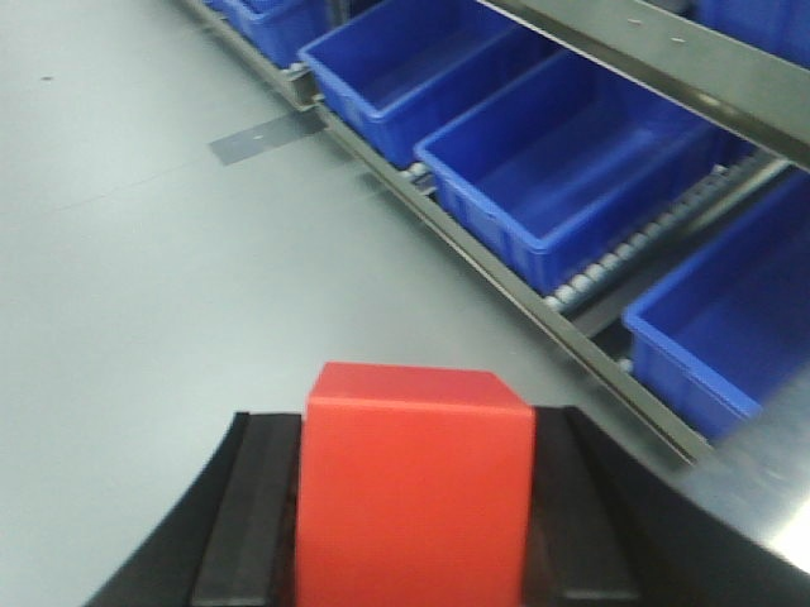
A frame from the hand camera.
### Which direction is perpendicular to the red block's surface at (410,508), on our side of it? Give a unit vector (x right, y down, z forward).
[0.07, 0.11, -0.99]

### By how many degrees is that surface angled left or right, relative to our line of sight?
5 deg right

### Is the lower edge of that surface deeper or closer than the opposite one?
Deeper

